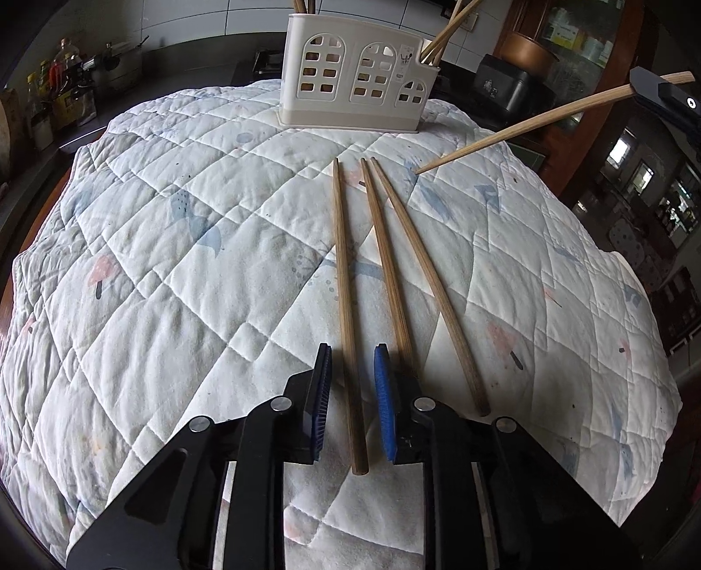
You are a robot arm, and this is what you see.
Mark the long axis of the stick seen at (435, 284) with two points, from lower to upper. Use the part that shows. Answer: (485, 416) and (372, 158)
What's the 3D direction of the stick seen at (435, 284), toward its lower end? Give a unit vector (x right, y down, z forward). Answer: [0.21, 0.82, -0.53]
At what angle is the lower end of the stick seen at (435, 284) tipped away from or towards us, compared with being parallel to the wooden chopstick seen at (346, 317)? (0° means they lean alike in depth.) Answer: away by 4°
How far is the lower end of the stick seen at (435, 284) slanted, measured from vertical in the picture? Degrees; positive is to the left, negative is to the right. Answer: -24
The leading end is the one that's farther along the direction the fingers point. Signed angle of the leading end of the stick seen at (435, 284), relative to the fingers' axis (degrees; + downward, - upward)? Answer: -41
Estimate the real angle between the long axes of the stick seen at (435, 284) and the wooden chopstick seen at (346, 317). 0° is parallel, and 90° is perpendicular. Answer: 8°
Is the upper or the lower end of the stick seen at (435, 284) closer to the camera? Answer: lower
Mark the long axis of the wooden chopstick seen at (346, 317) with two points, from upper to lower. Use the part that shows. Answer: (336, 158) and (359, 475)
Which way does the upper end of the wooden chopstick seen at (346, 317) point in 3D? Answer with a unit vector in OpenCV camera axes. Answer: [-0.07, -0.83, 0.55]
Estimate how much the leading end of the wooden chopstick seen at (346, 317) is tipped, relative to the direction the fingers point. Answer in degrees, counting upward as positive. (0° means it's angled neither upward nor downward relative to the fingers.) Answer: 41
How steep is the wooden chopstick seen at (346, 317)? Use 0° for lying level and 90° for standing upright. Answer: 1°
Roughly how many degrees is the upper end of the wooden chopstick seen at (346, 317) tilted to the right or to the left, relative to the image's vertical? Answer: left by 4°
